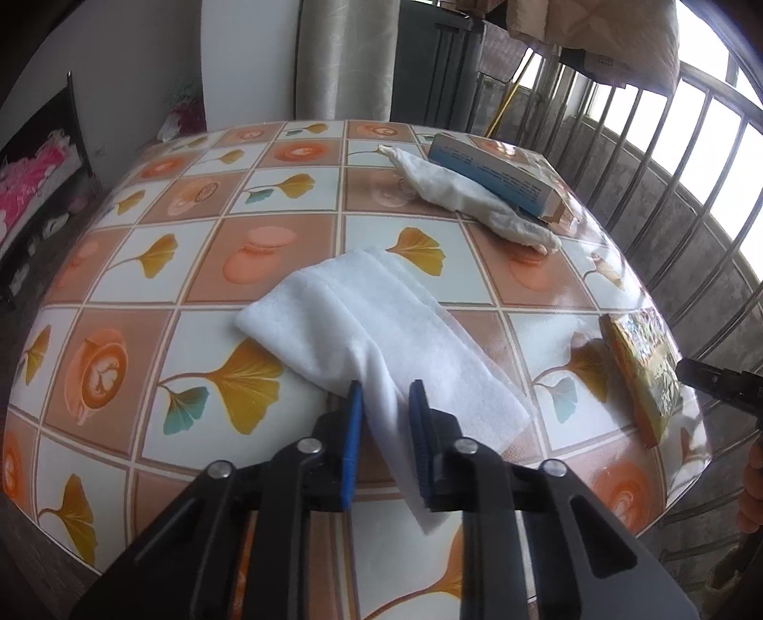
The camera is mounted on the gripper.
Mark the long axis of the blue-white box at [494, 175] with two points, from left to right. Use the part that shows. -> [431, 142] and [555, 214]
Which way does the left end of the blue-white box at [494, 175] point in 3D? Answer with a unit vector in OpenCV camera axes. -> [-0.66, -0.64, 0.40]
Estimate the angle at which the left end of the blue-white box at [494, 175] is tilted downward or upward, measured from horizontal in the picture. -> Up by 30°
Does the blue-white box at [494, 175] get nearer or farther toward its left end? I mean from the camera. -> Farther
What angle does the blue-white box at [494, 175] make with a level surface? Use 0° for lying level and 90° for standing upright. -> 1°
